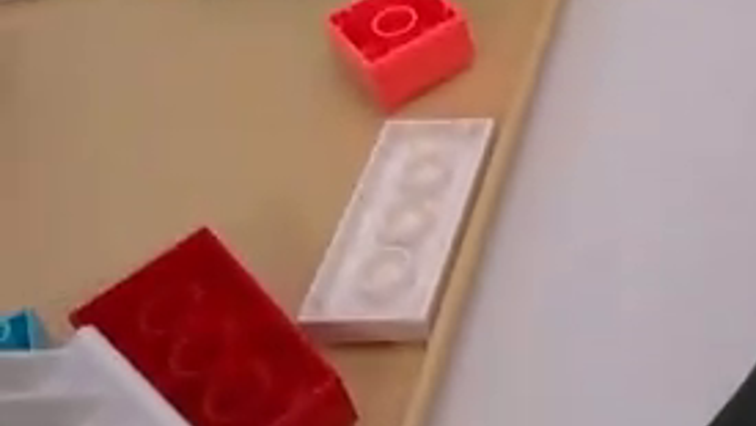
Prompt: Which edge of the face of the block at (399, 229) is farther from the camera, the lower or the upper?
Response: the upper edge

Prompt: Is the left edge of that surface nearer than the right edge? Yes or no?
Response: no

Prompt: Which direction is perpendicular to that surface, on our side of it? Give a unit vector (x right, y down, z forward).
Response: (-0.23, -0.61, -0.76)

